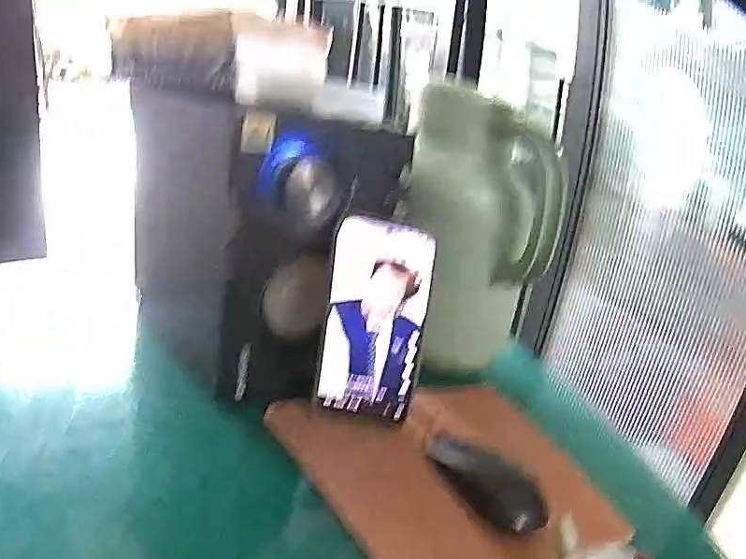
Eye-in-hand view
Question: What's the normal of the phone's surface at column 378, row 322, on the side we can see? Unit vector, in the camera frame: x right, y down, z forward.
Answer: (0.18, 0.17, -0.97)

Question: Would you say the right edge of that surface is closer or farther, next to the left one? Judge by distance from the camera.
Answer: farther

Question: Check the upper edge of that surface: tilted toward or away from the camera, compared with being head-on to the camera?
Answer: toward the camera

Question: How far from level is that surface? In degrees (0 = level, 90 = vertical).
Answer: 79 deg

